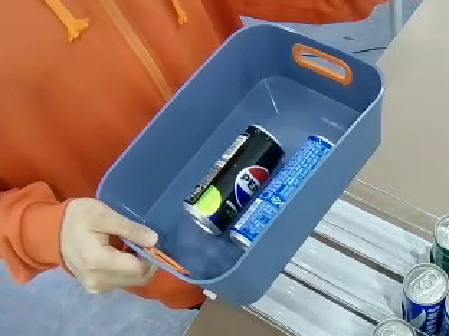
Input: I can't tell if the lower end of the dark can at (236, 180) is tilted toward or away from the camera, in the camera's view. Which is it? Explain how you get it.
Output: Ends: lower (199, 225); upper (273, 136)
Axis, upper to lower (right, down, forward): x=-0.64, y=0.75, z=-0.17
Result: toward the camera
